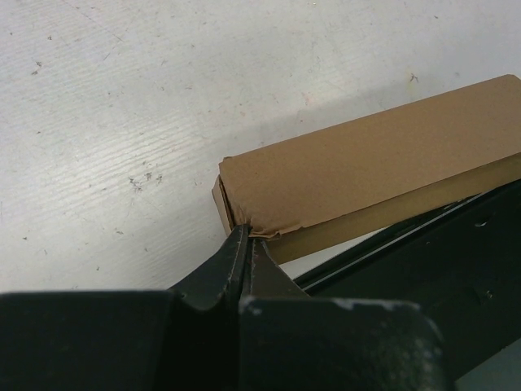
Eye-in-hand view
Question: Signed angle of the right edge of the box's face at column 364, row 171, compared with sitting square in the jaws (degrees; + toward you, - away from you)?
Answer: -2

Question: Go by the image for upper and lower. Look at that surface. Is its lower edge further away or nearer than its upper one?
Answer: nearer

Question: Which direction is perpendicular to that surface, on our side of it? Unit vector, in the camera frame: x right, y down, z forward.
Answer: [0.03, -0.43, -0.90]

